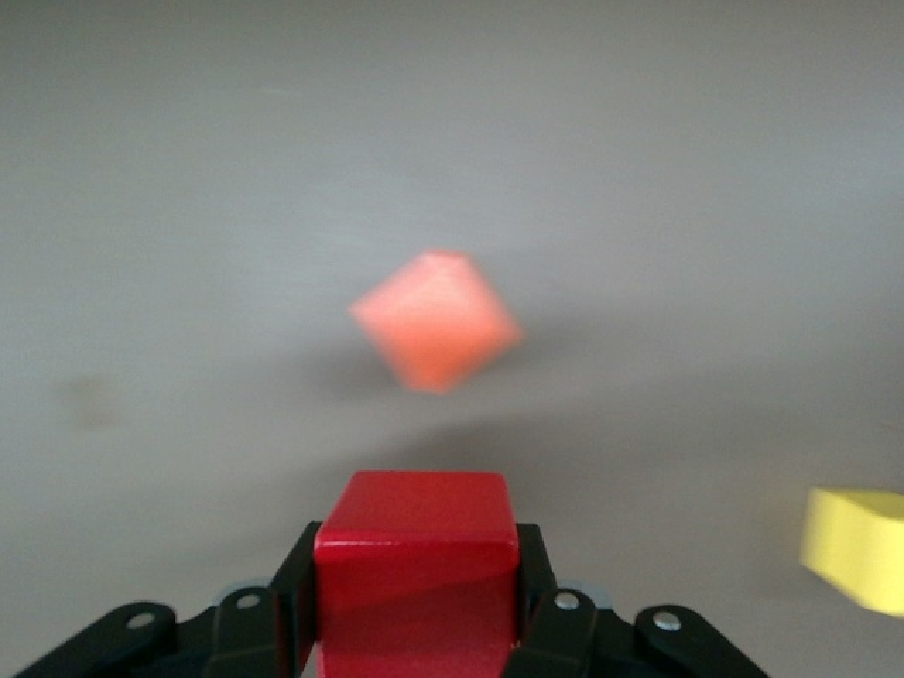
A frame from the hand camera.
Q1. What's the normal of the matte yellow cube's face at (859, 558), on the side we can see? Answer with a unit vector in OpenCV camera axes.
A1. (-0.98, -0.10, -0.14)

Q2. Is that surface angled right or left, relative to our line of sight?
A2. Left

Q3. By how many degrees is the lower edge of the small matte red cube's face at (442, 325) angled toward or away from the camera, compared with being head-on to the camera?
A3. 5° away

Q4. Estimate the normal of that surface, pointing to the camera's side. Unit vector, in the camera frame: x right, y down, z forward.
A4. (0.03, 0.11, -0.99)

